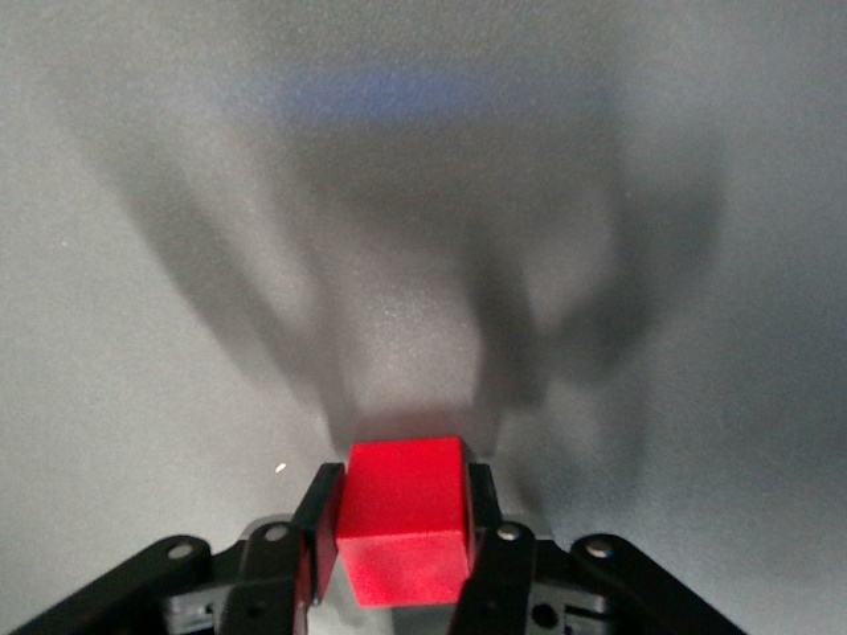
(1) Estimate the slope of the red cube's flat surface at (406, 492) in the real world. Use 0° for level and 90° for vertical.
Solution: 86°.
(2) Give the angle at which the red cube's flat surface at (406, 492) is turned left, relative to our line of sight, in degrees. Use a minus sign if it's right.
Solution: 6
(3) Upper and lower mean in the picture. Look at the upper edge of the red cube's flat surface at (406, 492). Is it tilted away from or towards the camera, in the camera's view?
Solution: Away from the camera.
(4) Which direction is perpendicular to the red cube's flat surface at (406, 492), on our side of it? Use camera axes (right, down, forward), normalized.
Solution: (-0.06, -0.82, -0.57)
